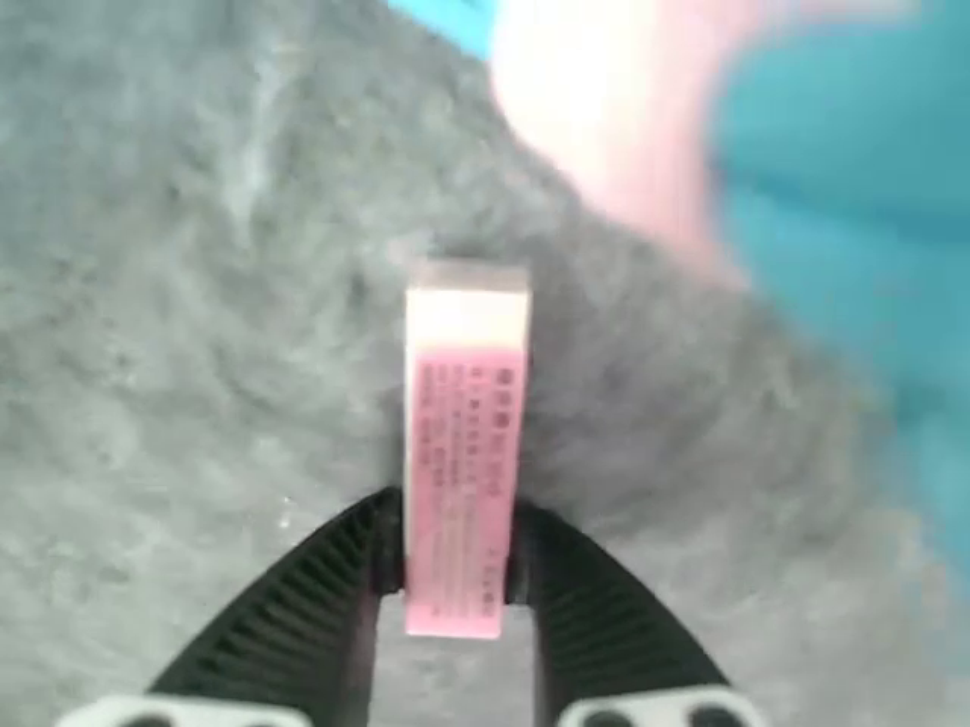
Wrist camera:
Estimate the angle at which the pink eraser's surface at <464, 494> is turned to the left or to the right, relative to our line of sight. To the left by 5°
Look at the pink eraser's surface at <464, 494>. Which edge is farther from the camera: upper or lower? The lower edge
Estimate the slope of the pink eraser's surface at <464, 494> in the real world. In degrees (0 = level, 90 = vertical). 4°
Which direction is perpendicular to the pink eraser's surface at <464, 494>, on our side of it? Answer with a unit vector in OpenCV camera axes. (-0.05, 0.47, -0.88)
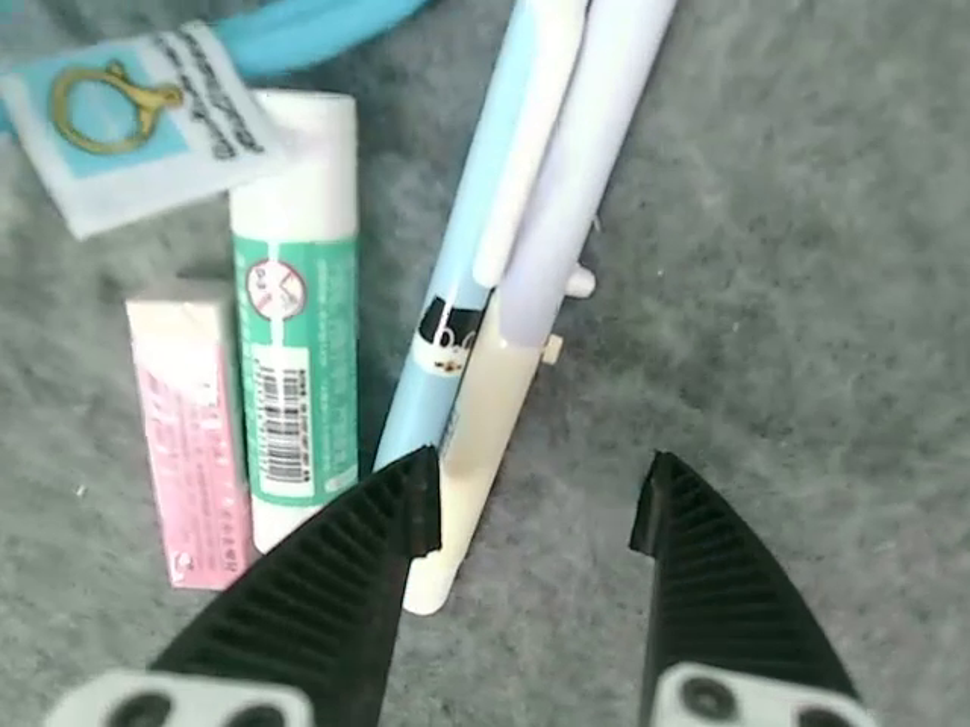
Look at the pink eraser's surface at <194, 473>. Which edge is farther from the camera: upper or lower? The lower edge
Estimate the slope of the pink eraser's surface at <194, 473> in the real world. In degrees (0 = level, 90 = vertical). 5°
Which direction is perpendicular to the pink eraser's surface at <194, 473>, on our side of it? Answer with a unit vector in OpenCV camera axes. (0.05, 0.37, -0.93)
